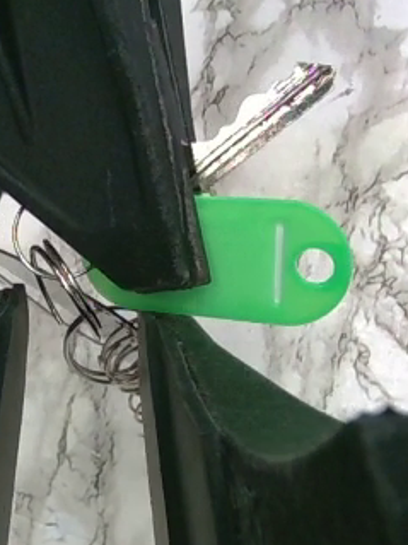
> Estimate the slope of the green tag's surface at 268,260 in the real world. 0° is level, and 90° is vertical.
31°.
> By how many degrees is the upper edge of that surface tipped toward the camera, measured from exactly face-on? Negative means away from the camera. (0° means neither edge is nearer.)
12
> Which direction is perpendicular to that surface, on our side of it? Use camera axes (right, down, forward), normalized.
(-0.17, 0.22, -0.96)
